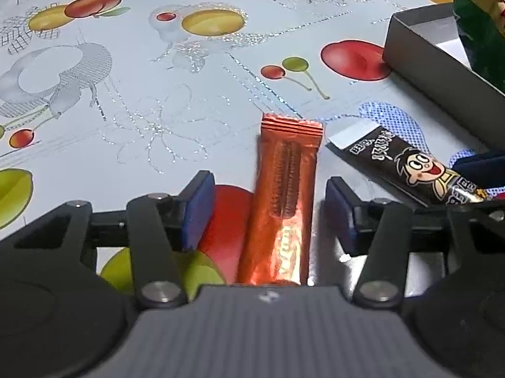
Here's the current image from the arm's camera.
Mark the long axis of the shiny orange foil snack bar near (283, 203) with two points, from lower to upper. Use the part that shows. (272, 288) and (294, 117)
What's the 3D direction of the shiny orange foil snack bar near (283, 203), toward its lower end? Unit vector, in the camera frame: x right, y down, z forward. (-0.16, 0.79, -0.59)
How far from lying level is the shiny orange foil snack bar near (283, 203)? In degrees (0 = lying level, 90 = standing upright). 0°
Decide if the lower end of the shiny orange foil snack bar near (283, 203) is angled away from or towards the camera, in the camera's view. towards
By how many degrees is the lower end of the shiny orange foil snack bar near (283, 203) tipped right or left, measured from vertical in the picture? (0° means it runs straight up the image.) left by 7°
